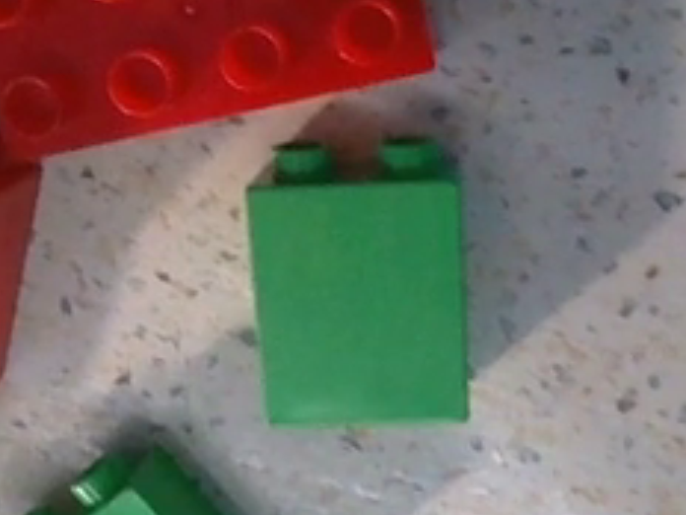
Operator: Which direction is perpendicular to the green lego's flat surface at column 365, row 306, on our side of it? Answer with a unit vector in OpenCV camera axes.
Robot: (-0.10, 0.27, -0.96)
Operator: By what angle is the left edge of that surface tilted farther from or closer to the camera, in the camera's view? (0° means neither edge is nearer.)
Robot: 5 degrees farther from the camera
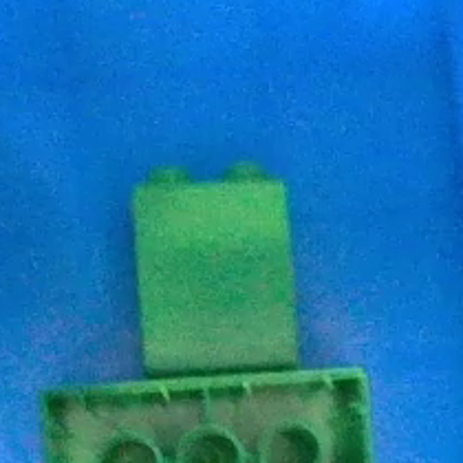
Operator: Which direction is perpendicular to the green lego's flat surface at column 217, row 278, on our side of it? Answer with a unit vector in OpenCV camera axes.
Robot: (0.07, -0.31, -0.95)
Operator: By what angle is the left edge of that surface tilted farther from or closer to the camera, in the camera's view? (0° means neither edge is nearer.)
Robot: 3 degrees closer to the camera
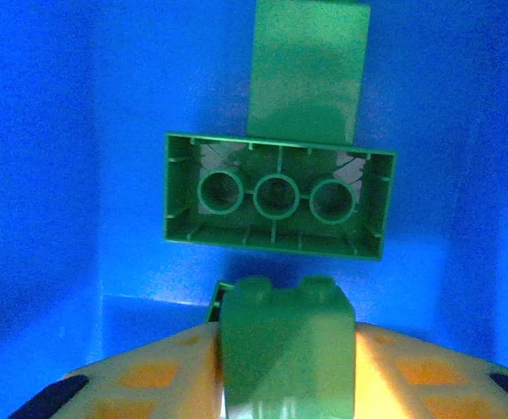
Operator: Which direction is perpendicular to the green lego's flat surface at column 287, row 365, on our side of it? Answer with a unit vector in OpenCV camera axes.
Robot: (-0.06, 0.12, -0.99)
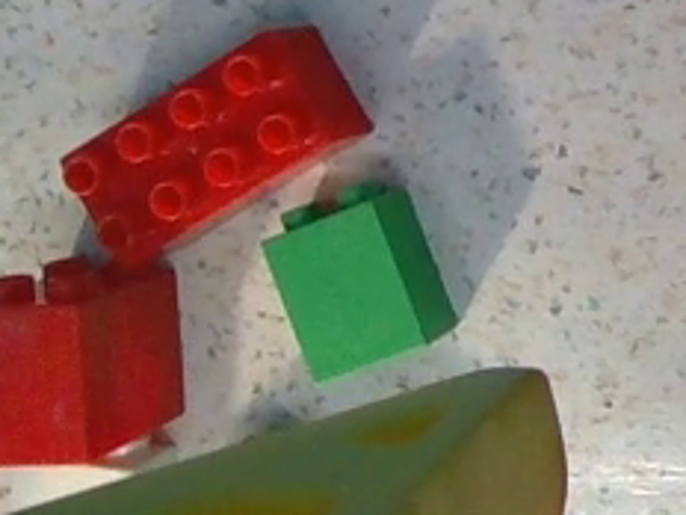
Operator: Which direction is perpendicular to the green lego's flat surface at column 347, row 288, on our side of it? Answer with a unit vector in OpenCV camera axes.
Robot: (-0.50, 0.22, -0.83)
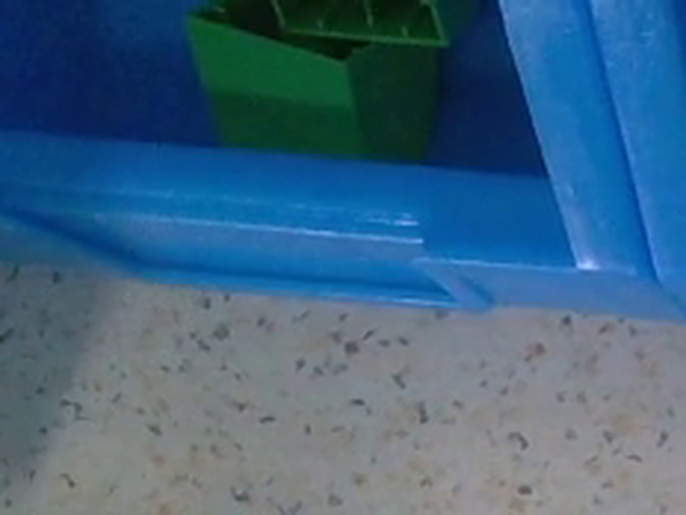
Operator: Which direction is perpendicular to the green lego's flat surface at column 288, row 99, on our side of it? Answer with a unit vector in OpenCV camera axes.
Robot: (-0.48, 0.41, -0.78)
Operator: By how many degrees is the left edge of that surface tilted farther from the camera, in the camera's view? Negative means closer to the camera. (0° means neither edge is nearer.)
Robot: 32
